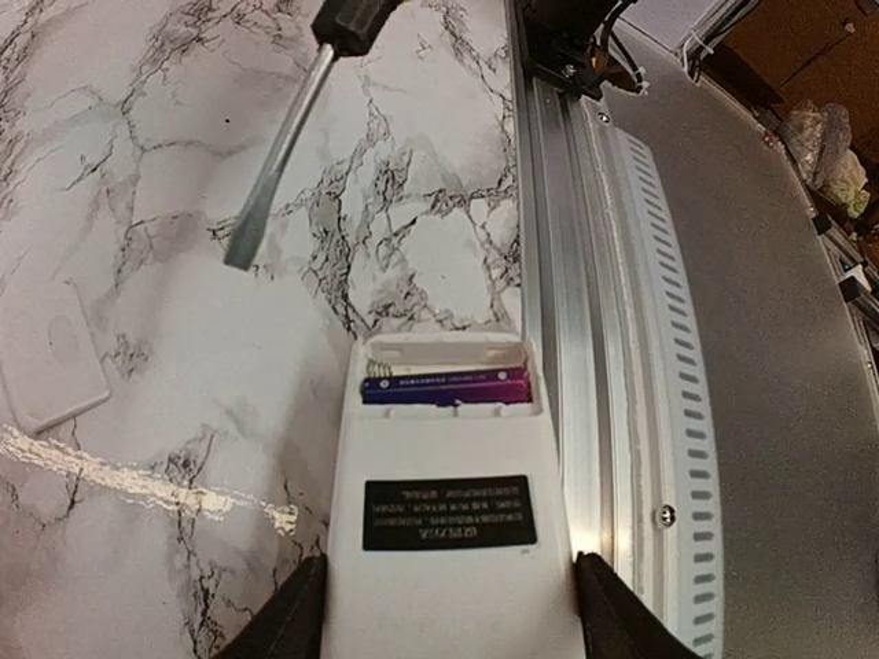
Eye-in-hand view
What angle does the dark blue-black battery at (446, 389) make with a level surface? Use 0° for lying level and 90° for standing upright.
25 degrees
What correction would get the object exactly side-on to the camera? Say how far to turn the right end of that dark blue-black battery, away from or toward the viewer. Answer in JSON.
{"turn": "away", "degrees": 2}
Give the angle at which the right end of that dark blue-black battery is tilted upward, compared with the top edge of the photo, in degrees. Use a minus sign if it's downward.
2
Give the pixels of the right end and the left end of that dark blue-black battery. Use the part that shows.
(531, 385) and (361, 392)
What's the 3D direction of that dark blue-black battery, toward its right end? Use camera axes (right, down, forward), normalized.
[1.00, -0.04, -0.04]
